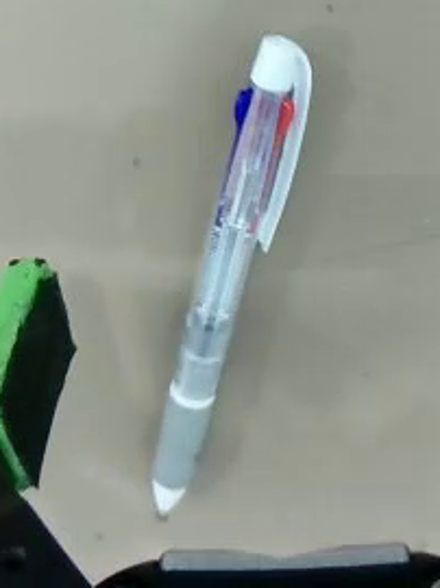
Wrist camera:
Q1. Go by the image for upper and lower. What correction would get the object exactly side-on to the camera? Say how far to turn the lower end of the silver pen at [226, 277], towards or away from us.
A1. Turn it towards us by 41 deg.

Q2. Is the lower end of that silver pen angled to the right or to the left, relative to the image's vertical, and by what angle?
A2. Left by 16 deg.

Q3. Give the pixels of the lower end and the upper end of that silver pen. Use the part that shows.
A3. [156, 514] and [294, 40]

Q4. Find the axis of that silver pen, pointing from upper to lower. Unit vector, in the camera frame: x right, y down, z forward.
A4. x=-0.22, y=0.76, z=0.62

